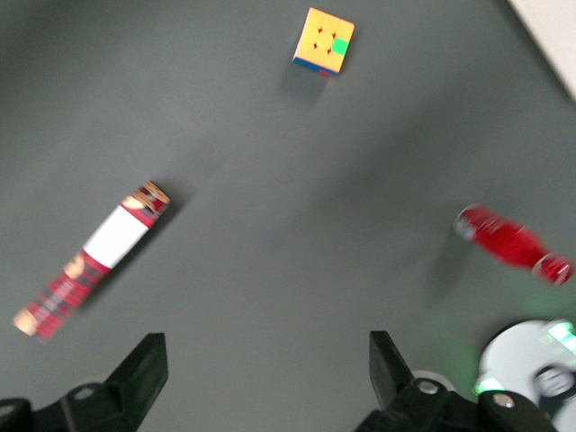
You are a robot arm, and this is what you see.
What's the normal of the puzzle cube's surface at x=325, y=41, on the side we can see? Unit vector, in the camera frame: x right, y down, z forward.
(0.06, 0.26, -0.96)
